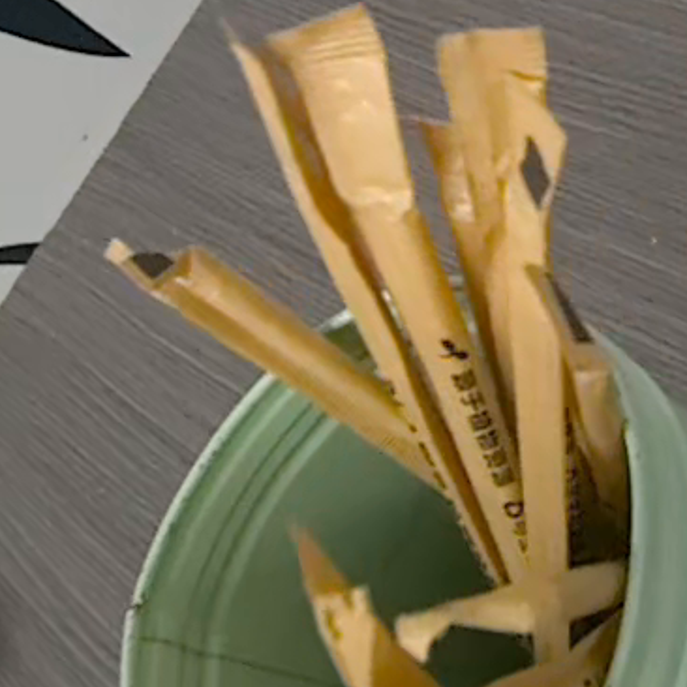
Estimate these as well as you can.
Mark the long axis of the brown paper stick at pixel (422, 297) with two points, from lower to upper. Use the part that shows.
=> (530, 566) and (311, 22)
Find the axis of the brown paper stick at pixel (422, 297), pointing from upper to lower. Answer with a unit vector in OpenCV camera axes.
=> (0.39, 0.91, 0.14)
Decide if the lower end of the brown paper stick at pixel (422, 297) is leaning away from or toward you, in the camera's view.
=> away
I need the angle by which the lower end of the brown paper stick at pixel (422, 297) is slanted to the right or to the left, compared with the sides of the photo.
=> right by 22°
